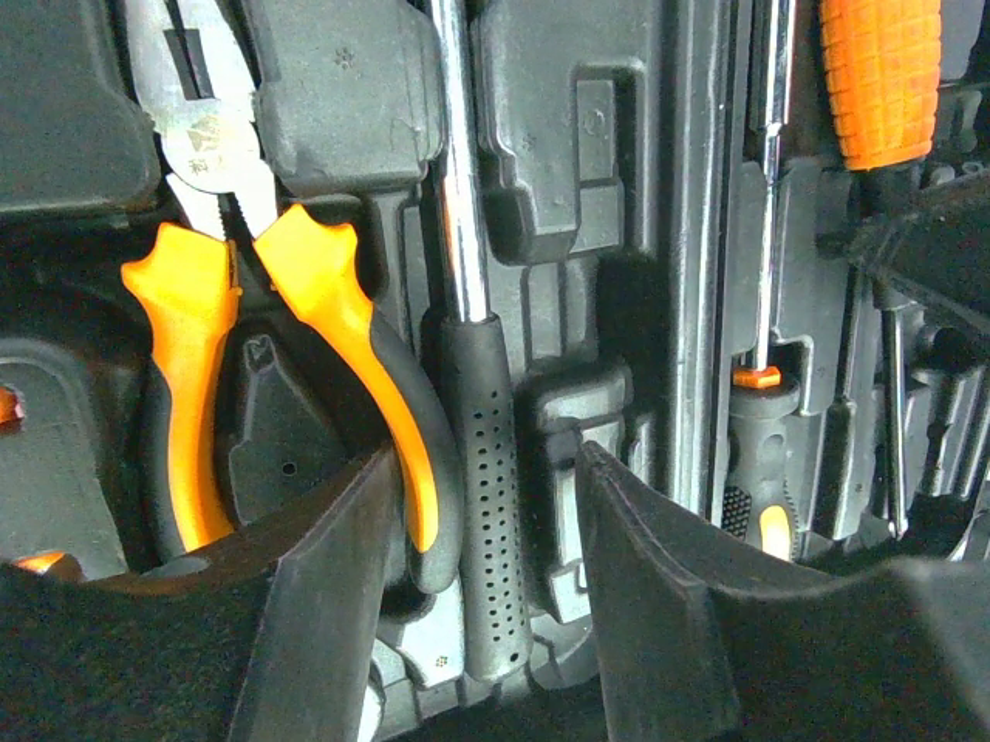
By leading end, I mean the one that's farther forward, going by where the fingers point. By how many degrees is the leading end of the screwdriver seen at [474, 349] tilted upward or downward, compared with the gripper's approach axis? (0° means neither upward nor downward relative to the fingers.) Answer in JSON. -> {"direction": "up", "degrees": 60}
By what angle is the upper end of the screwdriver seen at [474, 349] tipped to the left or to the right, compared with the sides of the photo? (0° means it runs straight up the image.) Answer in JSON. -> {"direction": "left", "degrees": 5}
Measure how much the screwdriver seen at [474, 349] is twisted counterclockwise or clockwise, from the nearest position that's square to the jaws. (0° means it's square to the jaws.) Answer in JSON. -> {"direction": "CCW", "degrees": 5}
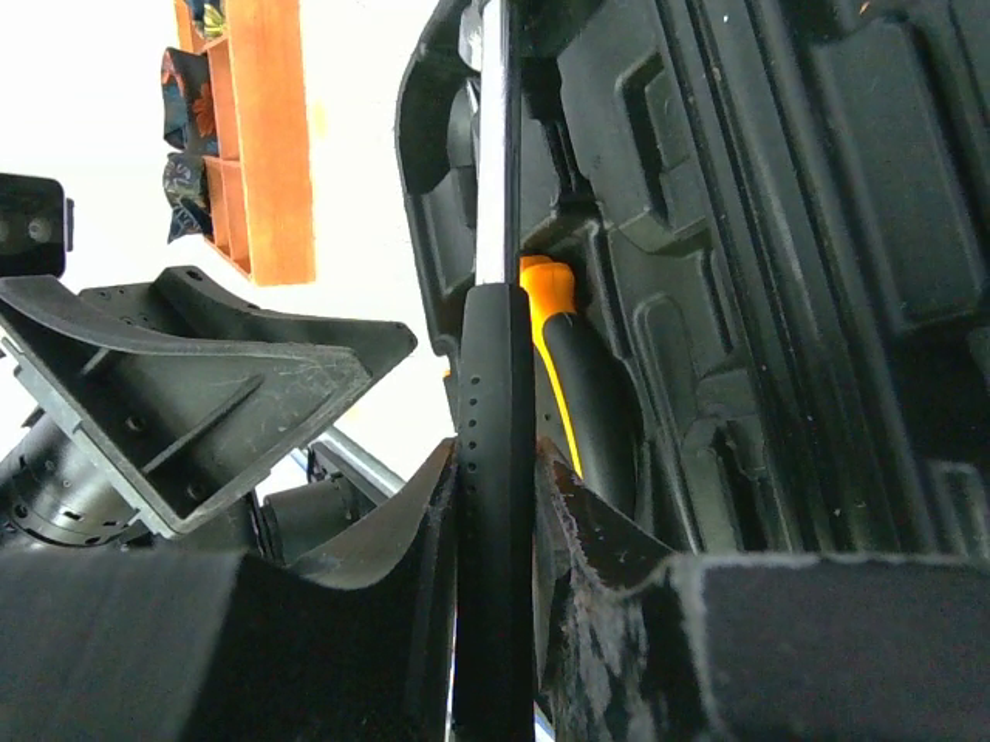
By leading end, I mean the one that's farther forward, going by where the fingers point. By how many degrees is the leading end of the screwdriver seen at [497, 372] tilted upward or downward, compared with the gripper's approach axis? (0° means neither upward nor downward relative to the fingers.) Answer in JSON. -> {"direction": "up", "degrees": 20}
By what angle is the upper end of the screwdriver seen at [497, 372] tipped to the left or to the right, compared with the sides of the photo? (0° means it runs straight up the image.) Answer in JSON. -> {"direction": "right", "degrees": 1}
